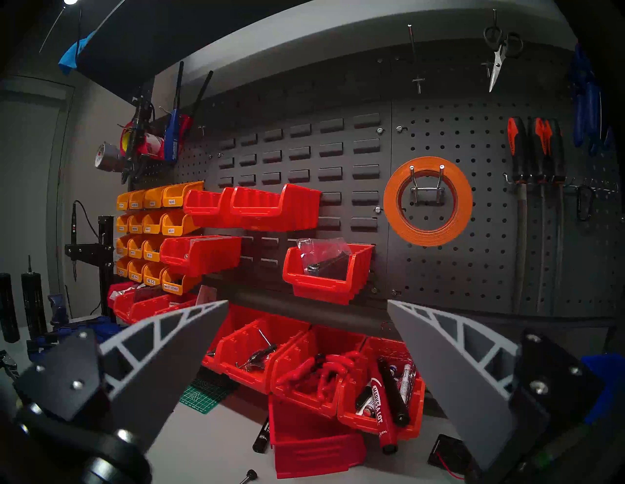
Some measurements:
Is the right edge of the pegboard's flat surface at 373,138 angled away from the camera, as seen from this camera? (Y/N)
N

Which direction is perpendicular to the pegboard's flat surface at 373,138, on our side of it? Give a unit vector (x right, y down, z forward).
(-0.43, 0.03, -0.90)

